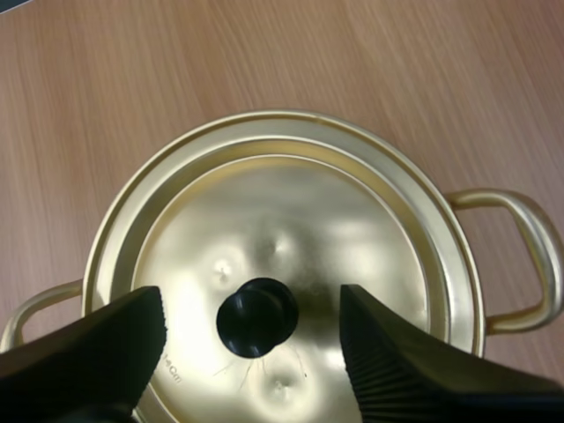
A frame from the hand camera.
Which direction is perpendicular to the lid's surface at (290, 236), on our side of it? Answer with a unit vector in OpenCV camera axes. [-0.20, -0.10, -0.97]
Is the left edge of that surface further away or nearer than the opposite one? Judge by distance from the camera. Further away.
